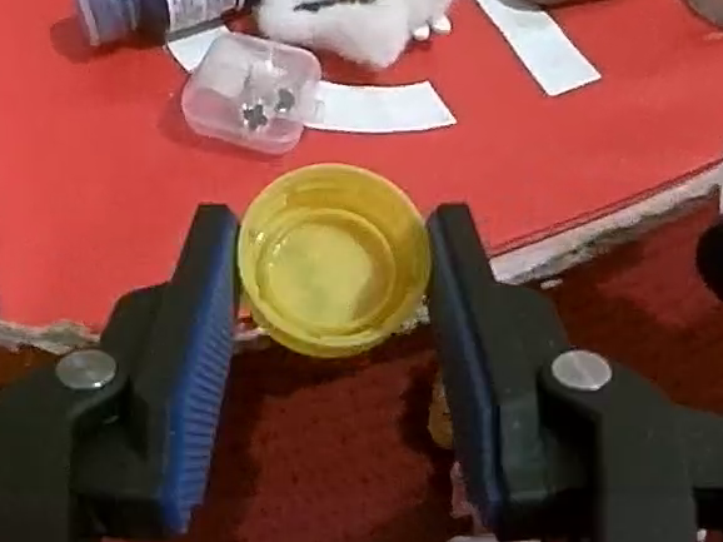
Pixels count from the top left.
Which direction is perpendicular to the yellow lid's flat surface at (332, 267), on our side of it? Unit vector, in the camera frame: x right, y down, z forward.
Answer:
x=0.16, y=-0.24, z=-0.96
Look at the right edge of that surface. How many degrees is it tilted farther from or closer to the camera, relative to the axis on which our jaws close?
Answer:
6° farther
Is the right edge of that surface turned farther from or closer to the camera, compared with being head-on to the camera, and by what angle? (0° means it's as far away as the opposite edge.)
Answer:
7° farther
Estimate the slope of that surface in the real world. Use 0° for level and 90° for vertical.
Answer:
14°
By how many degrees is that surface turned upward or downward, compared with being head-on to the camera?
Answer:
14° up
